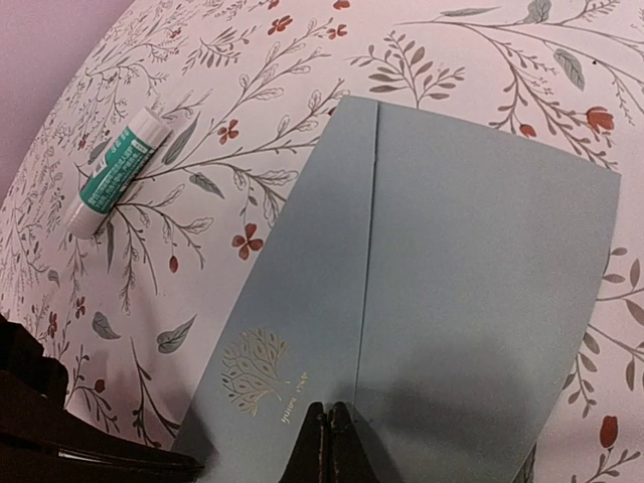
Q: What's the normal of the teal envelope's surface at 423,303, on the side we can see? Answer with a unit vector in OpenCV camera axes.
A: x=-0.40, y=-0.31, z=-0.86
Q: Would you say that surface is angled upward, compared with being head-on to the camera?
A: Yes.
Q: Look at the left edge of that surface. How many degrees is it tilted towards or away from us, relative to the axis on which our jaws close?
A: Away from us by 23 deg.
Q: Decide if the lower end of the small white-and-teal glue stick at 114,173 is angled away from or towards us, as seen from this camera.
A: Away from us.
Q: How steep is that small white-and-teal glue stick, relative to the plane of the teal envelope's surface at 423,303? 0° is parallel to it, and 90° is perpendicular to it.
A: 1 deg.
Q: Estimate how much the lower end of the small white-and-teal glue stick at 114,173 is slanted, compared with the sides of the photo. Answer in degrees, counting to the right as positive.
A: -35
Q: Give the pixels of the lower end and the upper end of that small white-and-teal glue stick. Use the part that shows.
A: 74,235 and 157,115
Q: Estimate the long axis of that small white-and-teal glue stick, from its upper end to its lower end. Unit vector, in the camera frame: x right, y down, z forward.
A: x=-0.67, y=0.74, z=0.07
